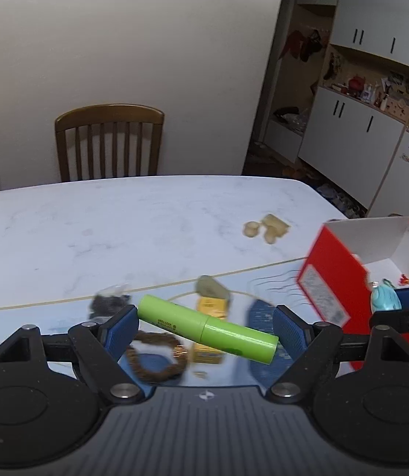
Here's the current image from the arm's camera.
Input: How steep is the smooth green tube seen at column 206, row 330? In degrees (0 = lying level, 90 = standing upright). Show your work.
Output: Ends: left column 138, row 304; right column 275, row 352
Axis, right to left (right, down, forward): [-0.93, -0.25, 0.28]
Up: [0.16, -0.77, -0.62]
Result: 7 degrees
